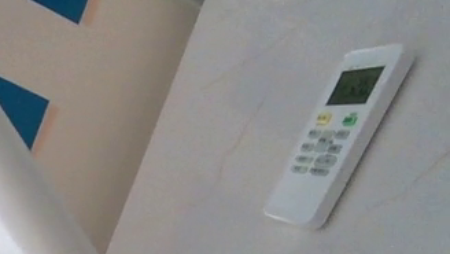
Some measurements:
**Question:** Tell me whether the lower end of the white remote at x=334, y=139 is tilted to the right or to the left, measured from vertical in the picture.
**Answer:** left

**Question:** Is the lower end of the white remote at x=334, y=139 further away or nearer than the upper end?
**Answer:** nearer

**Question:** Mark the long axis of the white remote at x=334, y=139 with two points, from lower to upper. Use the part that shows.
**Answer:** x=290, y=225 and x=386, y=40

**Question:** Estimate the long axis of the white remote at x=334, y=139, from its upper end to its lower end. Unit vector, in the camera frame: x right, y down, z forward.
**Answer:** [-0.38, 0.90, -0.23]

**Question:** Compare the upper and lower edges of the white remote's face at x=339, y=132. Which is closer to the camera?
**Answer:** lower

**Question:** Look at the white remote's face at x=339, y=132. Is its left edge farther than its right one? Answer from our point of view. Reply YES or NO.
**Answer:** YES

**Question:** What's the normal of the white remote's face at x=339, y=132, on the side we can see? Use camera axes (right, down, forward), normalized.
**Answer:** [-0.76, -0.44, -0.49]

